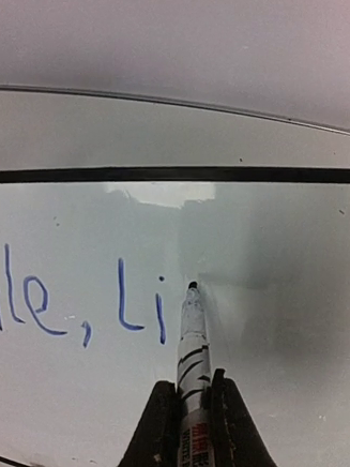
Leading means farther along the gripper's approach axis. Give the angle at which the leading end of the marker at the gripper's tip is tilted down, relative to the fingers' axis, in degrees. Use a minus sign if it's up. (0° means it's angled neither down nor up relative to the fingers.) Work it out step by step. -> Ends: upper column 193, row 282; lower column 194, row 466
Axis, lower to upper (right, down, forward): [0.05, -0.24, 0.97]
Fingers: [0.04, -0.50, 0.87]
Result: 16
